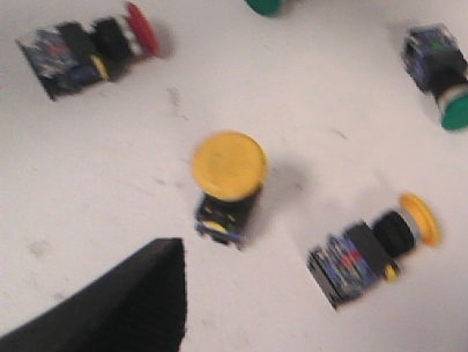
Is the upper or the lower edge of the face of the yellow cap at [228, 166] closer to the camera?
lower
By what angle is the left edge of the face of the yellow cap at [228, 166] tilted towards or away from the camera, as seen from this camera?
3 degrees away
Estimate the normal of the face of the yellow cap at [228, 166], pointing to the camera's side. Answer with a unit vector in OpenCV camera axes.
x=-0.04, y=-0.43, z=-0.90
